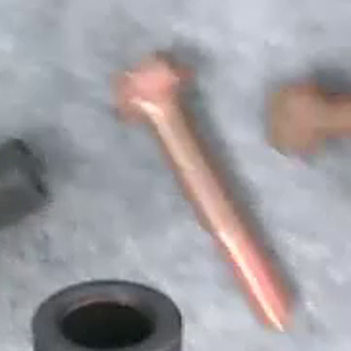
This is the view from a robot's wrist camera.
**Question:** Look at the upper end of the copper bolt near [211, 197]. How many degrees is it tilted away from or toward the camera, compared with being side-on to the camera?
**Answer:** 16 degrees toward

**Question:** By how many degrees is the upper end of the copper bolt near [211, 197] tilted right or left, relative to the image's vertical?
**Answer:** 30 degrees left

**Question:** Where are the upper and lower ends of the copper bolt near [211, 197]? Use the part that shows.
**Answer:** [135, 66] and [286, 326]

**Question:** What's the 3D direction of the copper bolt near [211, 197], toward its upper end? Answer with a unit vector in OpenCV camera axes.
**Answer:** x=-0.50, y=-0.84, z=-0.23

